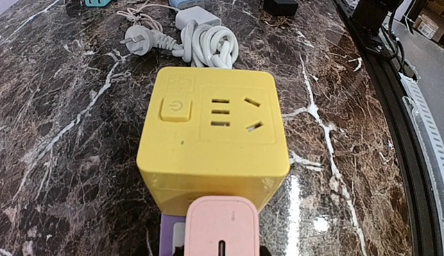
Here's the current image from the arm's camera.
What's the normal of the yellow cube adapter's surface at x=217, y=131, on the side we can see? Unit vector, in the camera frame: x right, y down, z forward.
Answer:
[0.07, -0.58, -0.81]
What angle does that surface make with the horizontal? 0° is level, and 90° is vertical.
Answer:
4 degrees
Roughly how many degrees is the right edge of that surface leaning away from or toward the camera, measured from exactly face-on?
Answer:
4 degrees away
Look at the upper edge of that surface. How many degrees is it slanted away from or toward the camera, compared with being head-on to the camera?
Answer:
35 degrees away
